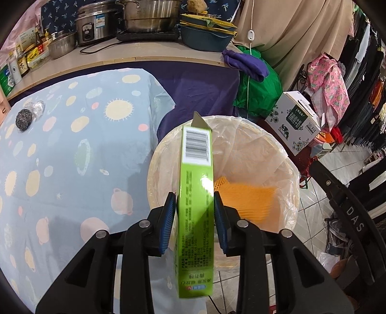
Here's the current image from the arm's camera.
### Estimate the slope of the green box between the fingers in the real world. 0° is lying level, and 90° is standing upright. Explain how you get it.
Ends: lower (193, 298); upper (197, 112)
Axis, upper to lower (right, down, forward): x=-0.02, y=0.91, z=-0.41
Up: x=0.23, y=-0.53, z=-0.82
Result: 8°.

